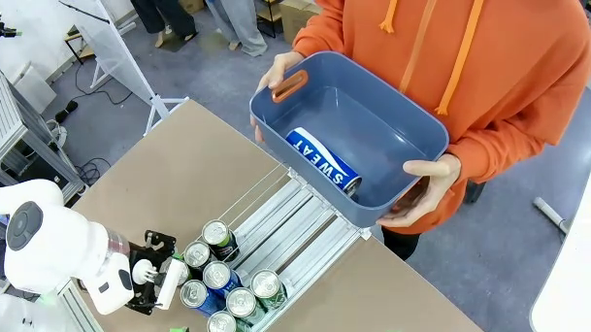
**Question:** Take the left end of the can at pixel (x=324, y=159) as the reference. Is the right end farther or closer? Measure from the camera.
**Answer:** closer

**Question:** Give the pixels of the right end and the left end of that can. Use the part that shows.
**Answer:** (x=358, y=189) and (x=290, y=130)

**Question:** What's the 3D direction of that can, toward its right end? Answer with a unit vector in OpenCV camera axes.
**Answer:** (0.67, 0.62, -0.41)

